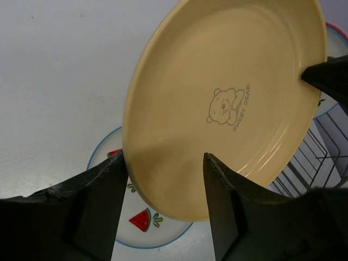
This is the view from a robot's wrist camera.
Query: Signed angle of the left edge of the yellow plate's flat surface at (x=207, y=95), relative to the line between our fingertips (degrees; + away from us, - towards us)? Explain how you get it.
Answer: Normal (right, down, forward): [0.52, 0.29, -0.81]
Line between the fingertips: [1.00, 0.01, -0.01]
Result: -32
